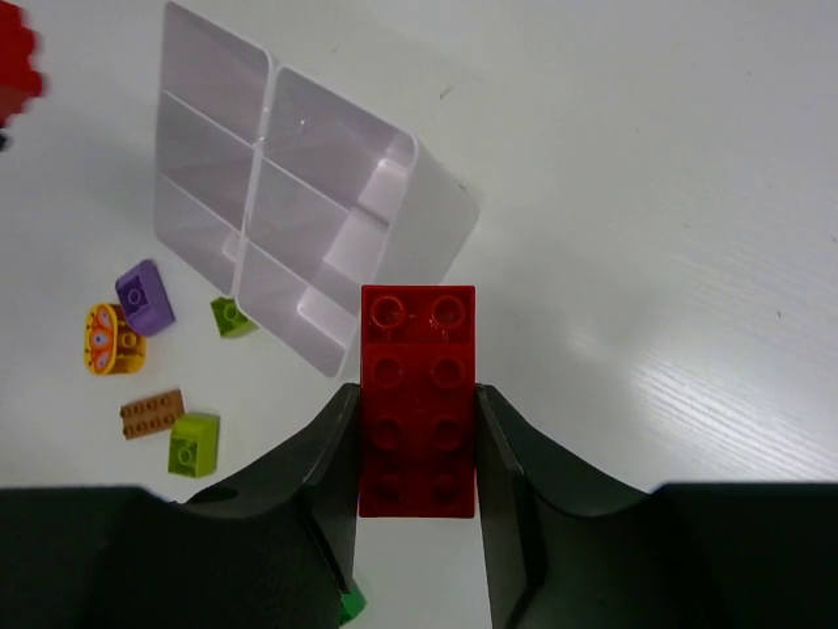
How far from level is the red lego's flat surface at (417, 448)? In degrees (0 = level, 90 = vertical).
21°
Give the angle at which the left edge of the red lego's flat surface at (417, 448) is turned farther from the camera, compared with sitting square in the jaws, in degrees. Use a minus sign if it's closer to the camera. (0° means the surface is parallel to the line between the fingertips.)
-1
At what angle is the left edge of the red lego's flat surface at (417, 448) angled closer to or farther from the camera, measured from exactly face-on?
0°
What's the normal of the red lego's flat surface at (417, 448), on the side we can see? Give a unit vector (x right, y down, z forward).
(0.00, -0.02, -1.00)
